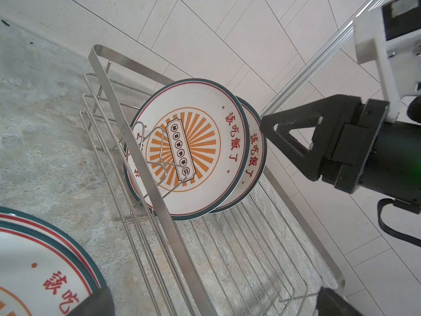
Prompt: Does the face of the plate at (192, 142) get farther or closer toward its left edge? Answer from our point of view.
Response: farther

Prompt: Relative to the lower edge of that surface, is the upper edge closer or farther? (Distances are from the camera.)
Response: farther

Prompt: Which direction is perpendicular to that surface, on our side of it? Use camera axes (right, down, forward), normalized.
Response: x=-0.33, y=-0.26, z=-0.91

